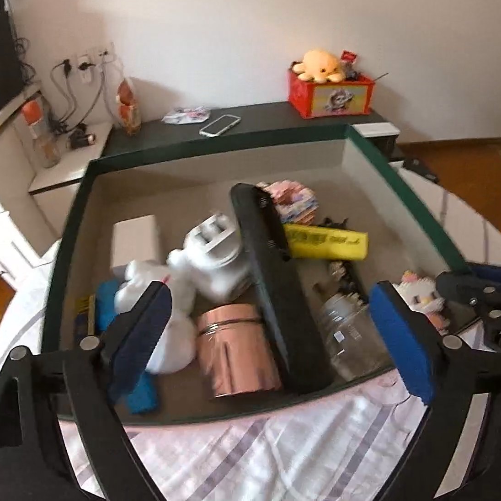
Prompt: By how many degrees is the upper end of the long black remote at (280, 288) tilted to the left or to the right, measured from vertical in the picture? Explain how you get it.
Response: Ends: upper (247, 181); lower (313, 392)
Result: left by 17°

